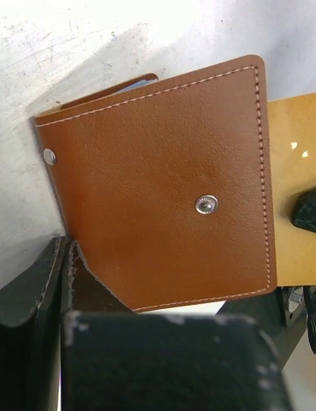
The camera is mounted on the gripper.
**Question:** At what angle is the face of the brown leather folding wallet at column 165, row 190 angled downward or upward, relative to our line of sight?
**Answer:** downward by 22 degrees

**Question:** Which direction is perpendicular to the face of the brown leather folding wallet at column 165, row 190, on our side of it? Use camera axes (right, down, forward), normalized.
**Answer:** x=0.06, y=0.41, z=-0.91

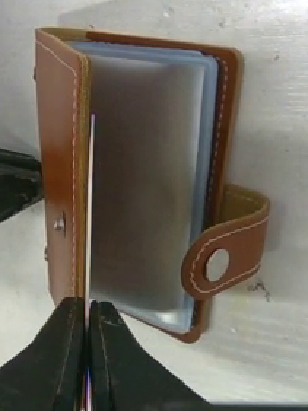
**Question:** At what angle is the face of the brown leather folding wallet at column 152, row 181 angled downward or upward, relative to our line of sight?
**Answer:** downward by 19 degrees

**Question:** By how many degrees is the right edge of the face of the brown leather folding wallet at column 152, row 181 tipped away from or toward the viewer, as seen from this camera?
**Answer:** toward the viewer by 28 degrees

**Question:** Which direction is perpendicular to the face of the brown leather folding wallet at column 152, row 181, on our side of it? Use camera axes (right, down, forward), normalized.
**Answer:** x=-0.44, y=0.32, z=-0.84

